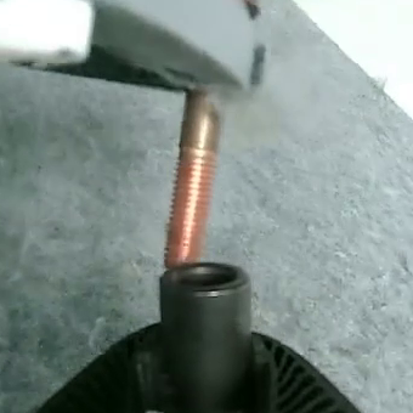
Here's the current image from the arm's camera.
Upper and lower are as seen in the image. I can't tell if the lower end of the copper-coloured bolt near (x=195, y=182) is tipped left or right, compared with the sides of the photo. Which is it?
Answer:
Left.
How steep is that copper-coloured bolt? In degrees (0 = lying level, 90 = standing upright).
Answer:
44°.
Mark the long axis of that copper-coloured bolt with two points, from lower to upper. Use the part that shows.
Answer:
(x=181, y=269) and (x=209, y=92)
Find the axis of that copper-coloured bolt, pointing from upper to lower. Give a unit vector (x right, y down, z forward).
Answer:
(-0.16, 0.99, 0.01)
